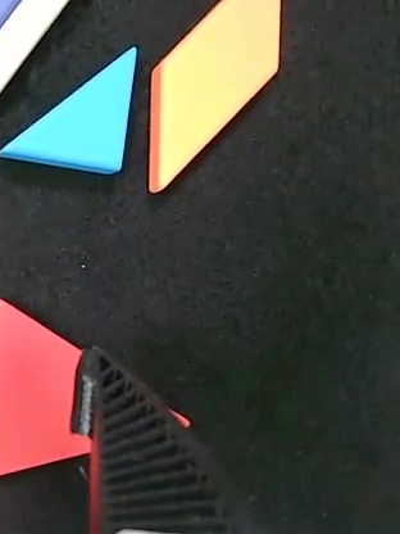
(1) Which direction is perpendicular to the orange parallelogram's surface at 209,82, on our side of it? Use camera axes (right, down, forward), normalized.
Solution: [0.46, 0.06, -0.89]
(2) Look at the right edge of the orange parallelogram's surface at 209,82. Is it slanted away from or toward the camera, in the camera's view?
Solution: away
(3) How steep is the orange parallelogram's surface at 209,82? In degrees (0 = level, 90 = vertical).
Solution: 2°
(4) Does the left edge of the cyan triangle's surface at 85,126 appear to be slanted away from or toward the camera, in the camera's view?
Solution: toward
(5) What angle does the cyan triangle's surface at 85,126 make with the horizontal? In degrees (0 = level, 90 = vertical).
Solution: 1°
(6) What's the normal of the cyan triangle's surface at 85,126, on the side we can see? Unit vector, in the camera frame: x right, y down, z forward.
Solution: [0.44, 0.02, -0.90]
